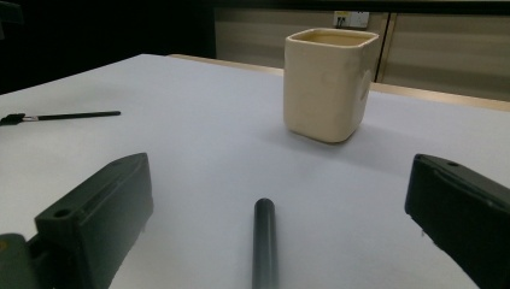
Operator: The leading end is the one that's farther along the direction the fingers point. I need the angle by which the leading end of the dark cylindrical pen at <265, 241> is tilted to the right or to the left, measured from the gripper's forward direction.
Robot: to the right by 2 degrees
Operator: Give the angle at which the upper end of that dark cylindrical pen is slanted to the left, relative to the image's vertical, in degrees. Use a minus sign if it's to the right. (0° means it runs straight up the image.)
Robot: 1
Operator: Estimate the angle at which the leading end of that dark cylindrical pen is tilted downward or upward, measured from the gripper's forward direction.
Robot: upward by 16 degrees
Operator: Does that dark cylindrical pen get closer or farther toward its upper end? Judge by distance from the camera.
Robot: farther
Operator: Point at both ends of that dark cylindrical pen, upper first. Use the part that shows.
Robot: <264, 199> and <265, 288>
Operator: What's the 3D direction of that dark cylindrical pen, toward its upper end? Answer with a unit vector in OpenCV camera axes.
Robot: x=0.02, y=-0.56, z=0.83
